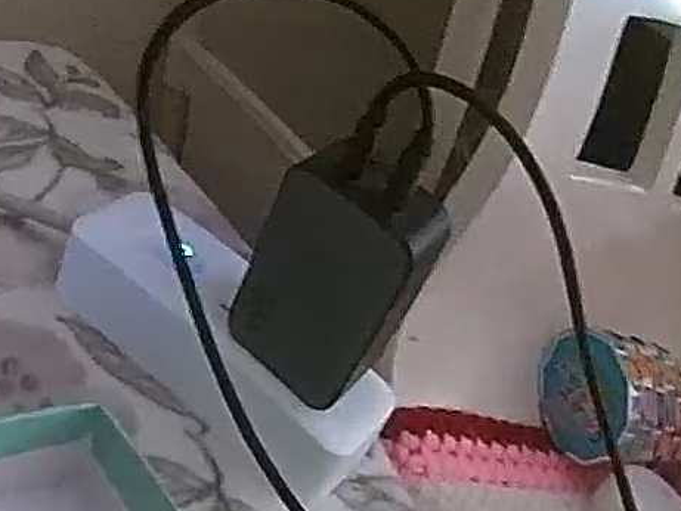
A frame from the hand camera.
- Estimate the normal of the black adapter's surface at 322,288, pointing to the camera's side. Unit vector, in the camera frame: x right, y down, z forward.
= x=-0.39, y=0.36, z=-0.85
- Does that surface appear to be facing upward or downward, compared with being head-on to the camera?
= Down
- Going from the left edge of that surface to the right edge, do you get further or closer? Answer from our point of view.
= Closer
